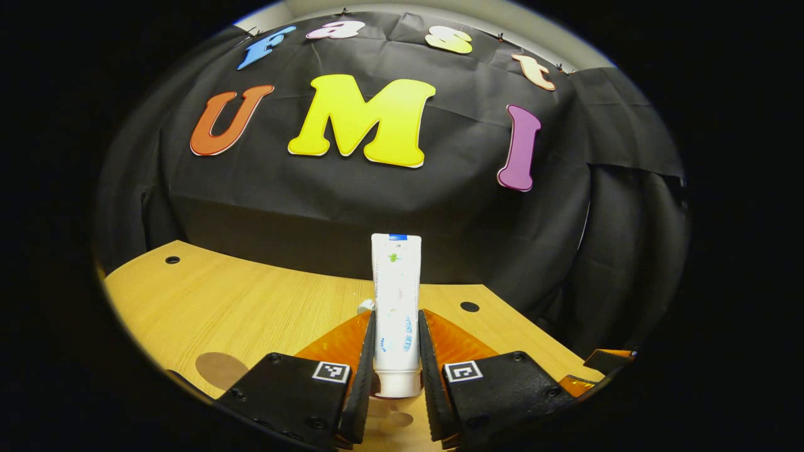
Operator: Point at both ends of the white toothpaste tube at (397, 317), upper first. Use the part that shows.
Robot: (397, 233) and (397, 397)
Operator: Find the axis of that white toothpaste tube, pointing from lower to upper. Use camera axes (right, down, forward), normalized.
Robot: (-0.01, -0.88, 0.47)
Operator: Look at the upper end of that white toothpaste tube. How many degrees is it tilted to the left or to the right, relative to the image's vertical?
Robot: 0 degrees.
